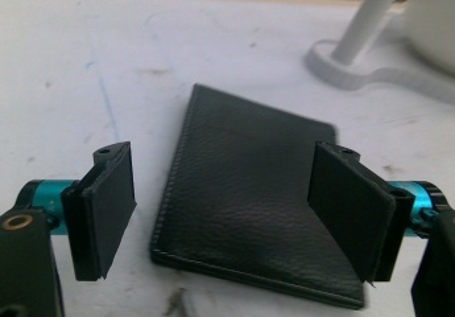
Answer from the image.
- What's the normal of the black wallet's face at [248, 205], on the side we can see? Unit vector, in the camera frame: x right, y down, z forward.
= (0.27, -0.60, -0.75)
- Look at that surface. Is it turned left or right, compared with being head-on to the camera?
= right
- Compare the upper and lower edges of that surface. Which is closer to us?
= lower
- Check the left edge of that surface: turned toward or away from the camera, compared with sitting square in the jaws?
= toward
